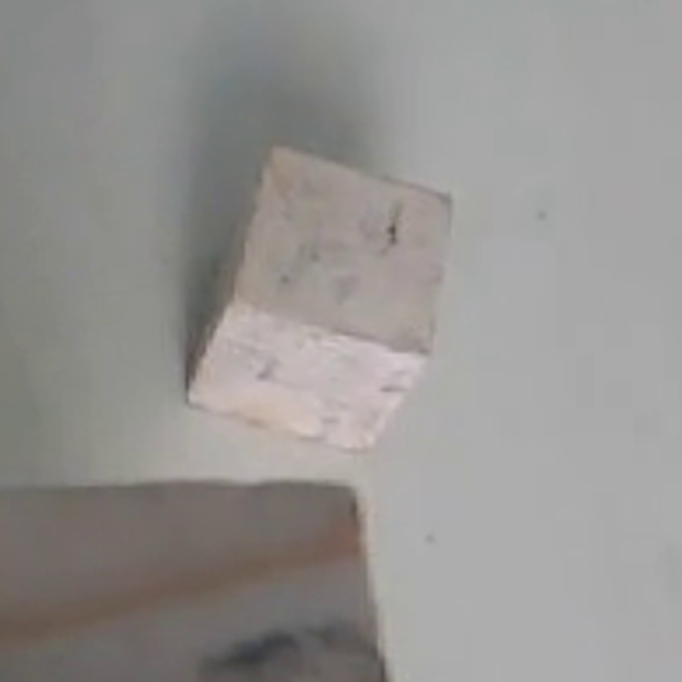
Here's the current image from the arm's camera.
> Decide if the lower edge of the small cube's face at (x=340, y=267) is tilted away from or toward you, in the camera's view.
toward me
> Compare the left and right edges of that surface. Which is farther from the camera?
the right edge
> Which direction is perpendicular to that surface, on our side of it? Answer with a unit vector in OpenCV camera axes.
x=0.27, y=-0.52, z=-0.81
